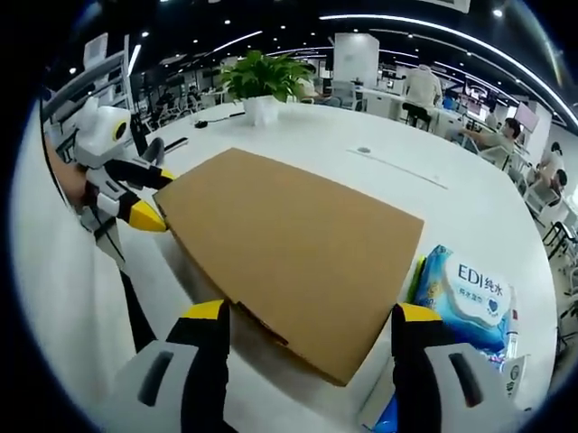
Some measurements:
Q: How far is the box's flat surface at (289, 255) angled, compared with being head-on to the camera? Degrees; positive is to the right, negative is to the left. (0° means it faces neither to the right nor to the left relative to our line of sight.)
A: -6
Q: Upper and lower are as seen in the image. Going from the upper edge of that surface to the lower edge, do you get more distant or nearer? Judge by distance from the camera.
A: nearer
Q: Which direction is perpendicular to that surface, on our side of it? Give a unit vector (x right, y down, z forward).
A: (-0.08, -0.73, -0.68)
